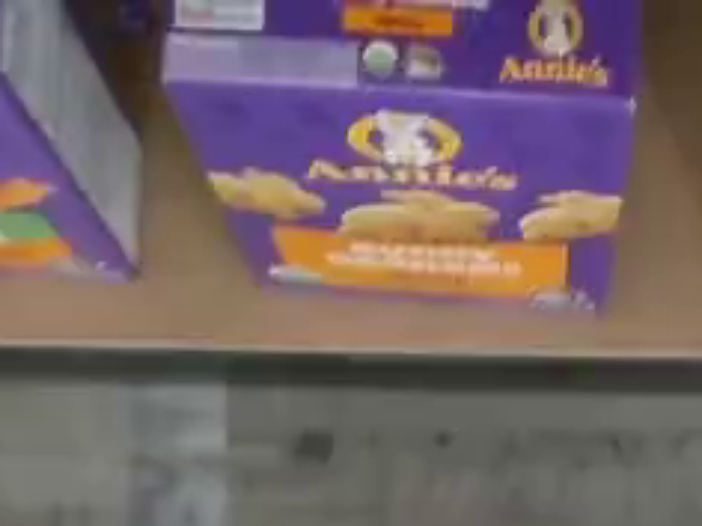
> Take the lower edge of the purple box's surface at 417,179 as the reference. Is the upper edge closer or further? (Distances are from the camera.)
Closer
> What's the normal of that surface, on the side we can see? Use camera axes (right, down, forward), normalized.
[-0.06, 0.95, -0.32]
